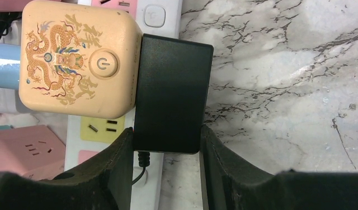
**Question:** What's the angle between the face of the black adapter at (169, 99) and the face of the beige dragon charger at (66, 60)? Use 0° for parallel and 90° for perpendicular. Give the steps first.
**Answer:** Normal (right, down, forward): x=0.10, y=0.25, z=-0.96
Other normal: x=0.04, y=0.10, z=-0.99
Result: 9°.

